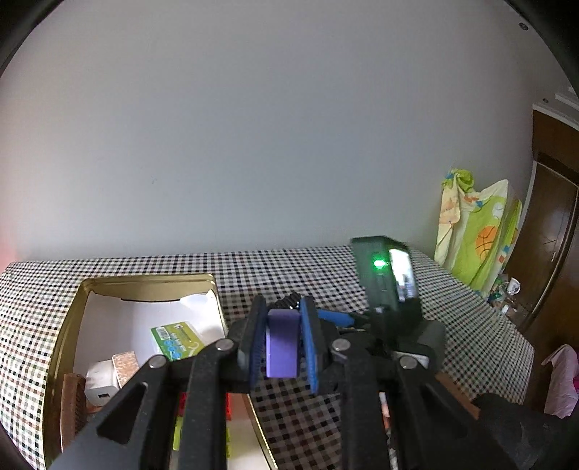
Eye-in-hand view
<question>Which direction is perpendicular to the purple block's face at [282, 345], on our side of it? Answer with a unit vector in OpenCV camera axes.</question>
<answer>[0.05, -0.19, -0.98]</answer>
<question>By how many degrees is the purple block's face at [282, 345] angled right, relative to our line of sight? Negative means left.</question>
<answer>1</answer>
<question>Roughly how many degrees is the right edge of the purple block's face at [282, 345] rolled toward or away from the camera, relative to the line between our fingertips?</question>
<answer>1° away from the camera.</answer>
